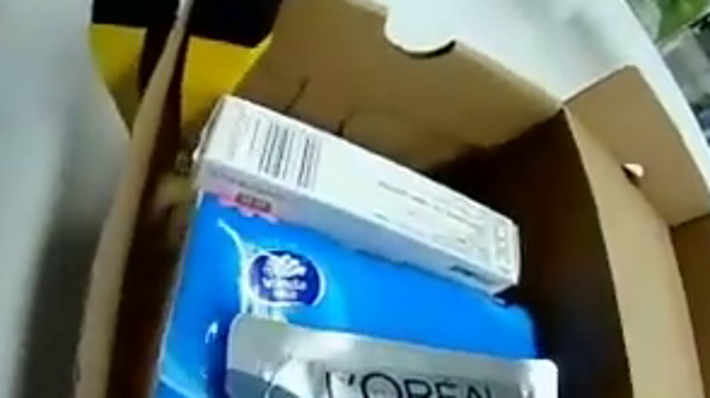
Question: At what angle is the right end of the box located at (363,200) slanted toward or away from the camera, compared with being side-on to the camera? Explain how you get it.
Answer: Ends: right (521,272); left (202,138)
Axis, left to right (right, down, forward): x=0.87, y=0.37, z=0.34
Result: away by 24 degrees

